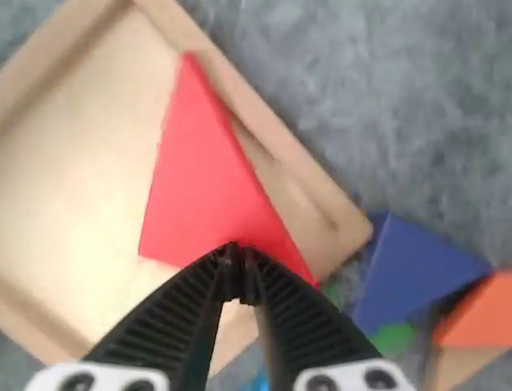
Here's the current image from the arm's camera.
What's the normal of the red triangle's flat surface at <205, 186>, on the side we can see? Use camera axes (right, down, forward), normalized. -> (-0.02, 0.24, -0.97)
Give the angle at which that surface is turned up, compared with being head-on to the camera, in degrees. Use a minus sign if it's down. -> -13
